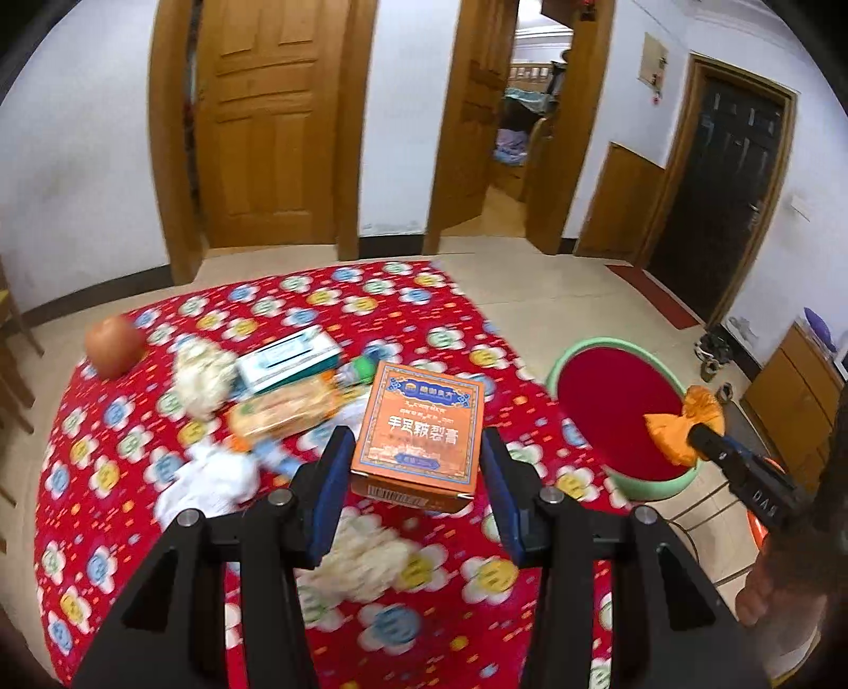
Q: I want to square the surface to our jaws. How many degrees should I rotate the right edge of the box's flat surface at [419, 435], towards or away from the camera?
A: Turn it towards the camera by 8 degrees.
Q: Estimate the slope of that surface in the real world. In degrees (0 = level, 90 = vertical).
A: 10 degrees.
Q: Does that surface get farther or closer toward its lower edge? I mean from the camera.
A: Closer.
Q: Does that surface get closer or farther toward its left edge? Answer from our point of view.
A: Closer.
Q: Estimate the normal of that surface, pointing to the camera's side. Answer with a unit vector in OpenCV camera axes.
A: x=0.16, y=-0.62, z=-0.77
